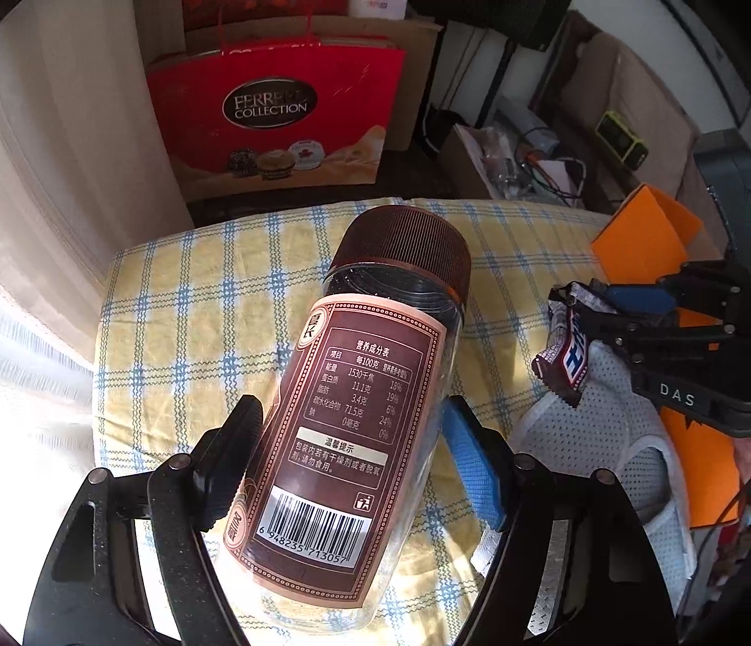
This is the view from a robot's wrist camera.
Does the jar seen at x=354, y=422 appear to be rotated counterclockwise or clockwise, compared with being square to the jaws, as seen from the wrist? Clockwise.
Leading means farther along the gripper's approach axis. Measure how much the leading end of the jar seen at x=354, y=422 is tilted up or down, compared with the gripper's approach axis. Up by 46°.
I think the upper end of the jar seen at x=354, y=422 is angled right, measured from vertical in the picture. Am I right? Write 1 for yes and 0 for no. 1
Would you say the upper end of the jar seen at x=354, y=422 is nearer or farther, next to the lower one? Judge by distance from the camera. Farther.
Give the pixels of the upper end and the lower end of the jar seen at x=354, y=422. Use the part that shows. x=416, y=208 and x=281, y=626
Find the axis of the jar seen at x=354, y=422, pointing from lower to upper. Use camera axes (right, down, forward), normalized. x=0.26, y=-0.83, z=0.49
